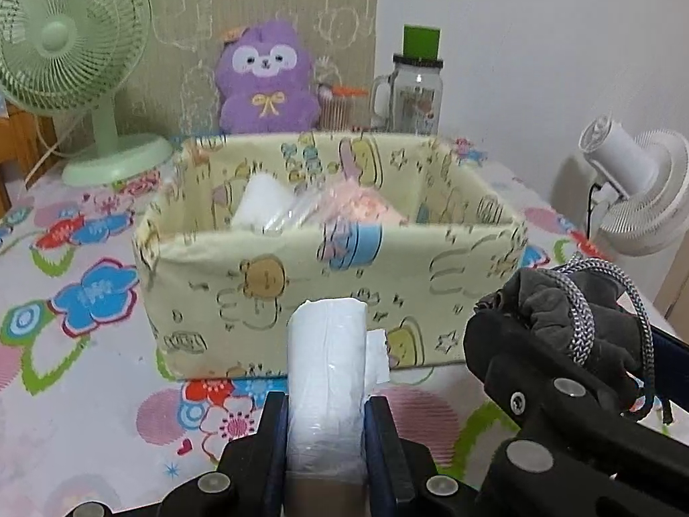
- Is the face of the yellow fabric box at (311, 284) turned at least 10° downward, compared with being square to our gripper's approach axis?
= yes
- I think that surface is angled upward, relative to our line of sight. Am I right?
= no
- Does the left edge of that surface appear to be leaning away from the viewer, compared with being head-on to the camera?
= no
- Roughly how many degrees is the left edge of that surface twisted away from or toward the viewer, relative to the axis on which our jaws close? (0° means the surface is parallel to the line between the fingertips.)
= toward by 8°
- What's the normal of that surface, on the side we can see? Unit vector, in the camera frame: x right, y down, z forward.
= (0.18, 0.56, -0.81)
